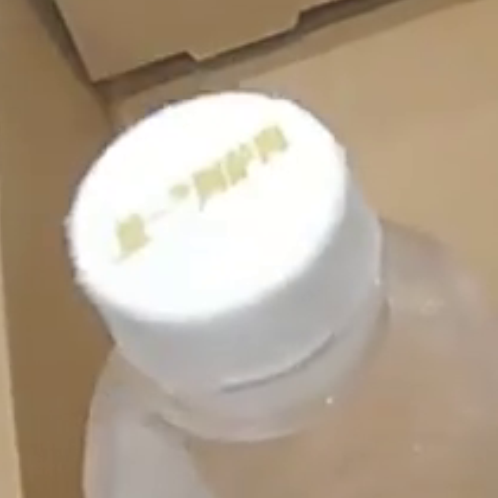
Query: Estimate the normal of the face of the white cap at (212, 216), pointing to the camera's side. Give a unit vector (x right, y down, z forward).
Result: (-0.18, -0.49, -0.85)
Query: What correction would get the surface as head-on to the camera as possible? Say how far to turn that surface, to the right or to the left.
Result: turn it 14 deg right
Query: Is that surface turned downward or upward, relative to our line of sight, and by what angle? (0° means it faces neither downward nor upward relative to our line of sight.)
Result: 32 deg up
